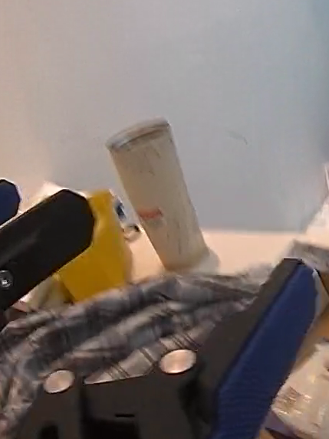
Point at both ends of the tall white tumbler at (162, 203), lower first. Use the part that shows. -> (193, 279) and (136, 124)
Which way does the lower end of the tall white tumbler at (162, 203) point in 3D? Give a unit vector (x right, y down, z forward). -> x=0.34, y=0.84, z=0.43
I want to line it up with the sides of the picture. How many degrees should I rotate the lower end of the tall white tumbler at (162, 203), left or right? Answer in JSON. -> {"turn": "left", "degrees": 21}
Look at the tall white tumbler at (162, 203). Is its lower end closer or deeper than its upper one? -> Deeper
